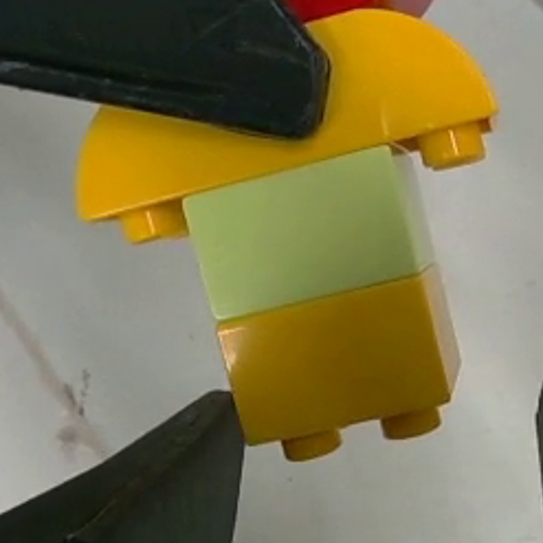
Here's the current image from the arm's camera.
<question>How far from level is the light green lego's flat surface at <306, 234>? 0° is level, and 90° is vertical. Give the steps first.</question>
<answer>Normal (right, down, forward): (-0.26, 0.14, -0.95)
Up: (-0.44, -0.15, -0.88)
Result: 20 degrees.</answer>
